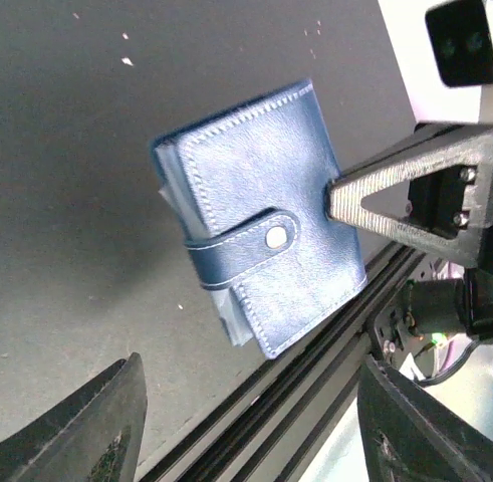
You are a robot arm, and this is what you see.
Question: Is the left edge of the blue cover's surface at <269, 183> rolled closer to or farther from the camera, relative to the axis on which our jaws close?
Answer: Closer

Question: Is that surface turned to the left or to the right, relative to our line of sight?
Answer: Right

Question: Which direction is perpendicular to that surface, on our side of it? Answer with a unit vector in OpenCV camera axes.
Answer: (0.48, 0.15, -0.87)

